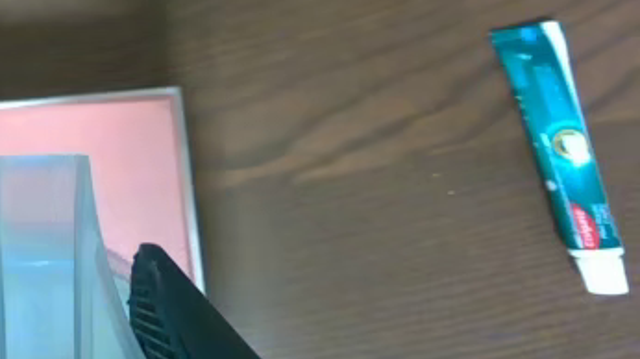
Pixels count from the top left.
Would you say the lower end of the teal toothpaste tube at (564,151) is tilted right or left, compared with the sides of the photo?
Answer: right
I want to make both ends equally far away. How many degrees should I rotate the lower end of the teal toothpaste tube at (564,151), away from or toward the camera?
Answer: 0°
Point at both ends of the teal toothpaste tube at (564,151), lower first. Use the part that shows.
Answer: (609,293) and (525,23)
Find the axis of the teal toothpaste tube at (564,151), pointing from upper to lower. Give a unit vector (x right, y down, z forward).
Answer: (0.16, 0.99, 0.01)
